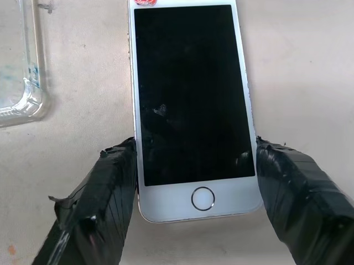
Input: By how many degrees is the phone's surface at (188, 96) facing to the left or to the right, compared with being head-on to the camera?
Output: Right by 8 degrees
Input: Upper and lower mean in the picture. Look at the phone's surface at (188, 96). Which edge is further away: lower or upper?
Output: Upper
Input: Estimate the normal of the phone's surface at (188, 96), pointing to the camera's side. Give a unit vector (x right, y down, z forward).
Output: (0.07, -0.13, -0.99)
